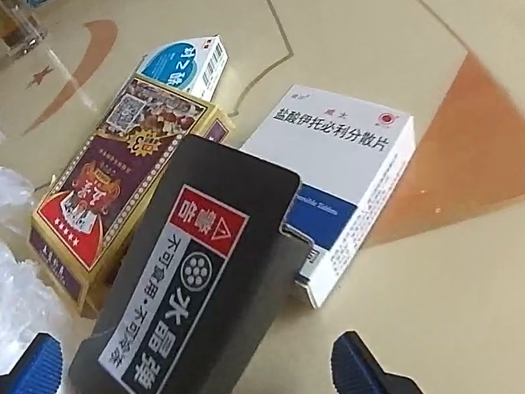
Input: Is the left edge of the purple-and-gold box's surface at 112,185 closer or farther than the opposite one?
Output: farther
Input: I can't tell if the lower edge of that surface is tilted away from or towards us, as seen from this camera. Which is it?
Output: towards us
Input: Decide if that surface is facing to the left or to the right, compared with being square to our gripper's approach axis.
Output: to the left
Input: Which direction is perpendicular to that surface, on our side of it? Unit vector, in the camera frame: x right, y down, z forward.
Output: [-0.33, -0.37, -0.87]
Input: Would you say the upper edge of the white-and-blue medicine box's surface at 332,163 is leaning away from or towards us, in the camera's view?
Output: away from us
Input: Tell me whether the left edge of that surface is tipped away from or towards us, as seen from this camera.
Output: away from us
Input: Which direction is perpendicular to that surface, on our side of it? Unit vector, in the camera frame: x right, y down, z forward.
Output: [-0.28, -0.59, -0.76]
